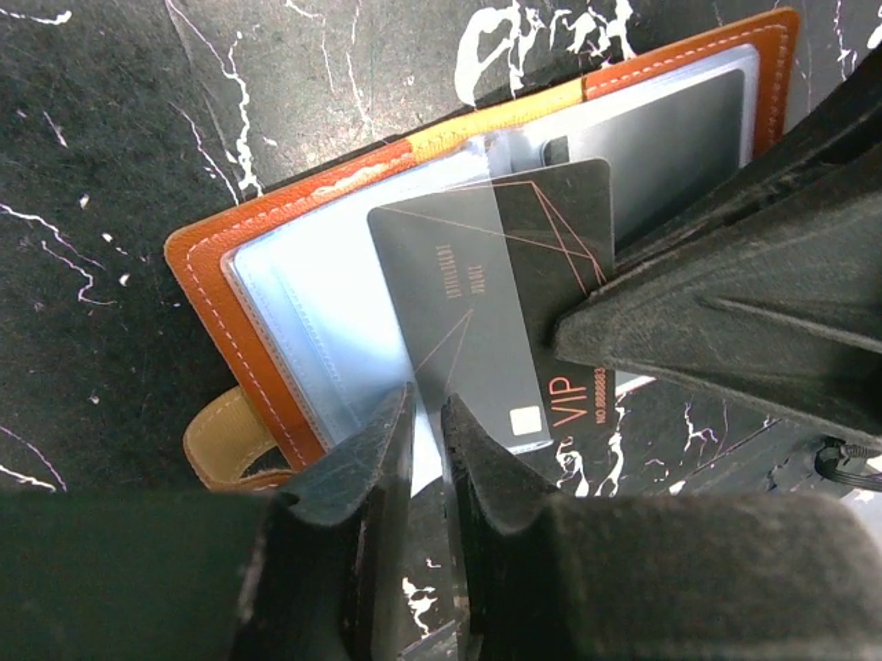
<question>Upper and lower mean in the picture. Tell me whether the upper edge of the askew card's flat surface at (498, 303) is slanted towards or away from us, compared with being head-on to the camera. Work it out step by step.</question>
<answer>Normal (right, down, forward): (0.21, 0.50, -0.84)
Result: Towards us.</answer>
